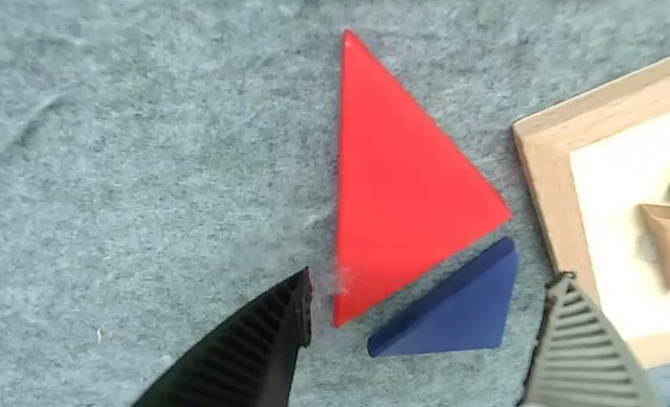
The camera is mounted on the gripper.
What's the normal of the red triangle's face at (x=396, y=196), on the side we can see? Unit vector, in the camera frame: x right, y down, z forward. x=0.02, y=0.59, z=-0.80
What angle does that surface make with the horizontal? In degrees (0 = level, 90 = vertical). 1°.
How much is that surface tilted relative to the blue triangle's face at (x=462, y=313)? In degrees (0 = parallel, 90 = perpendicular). 1°.
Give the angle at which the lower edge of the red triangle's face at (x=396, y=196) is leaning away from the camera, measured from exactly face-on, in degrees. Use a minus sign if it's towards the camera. 36
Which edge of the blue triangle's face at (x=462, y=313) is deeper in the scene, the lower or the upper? The lower edge.
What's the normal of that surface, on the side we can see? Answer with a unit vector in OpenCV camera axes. x=0.03, y=0.57, z=-0.82
